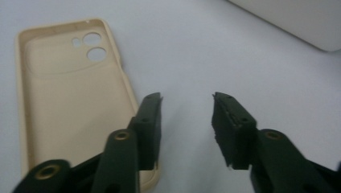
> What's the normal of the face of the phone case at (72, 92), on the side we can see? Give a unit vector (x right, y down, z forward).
(0.15, -0.47, -0.87)
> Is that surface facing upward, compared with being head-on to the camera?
yes
